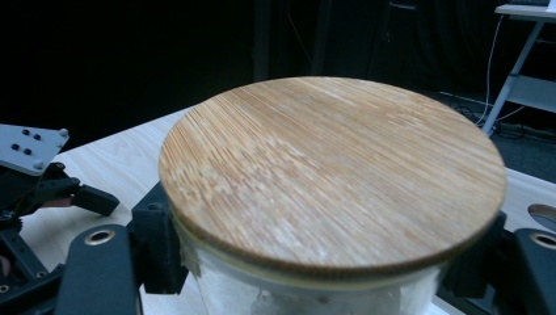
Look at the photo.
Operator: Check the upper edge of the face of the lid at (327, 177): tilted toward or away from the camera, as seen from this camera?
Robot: away
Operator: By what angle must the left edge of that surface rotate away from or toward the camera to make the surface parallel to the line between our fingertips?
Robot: turn it toward the camera by 1 degree
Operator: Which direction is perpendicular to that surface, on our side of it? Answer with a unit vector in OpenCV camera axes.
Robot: (-0.02, -0.79, -0.62)
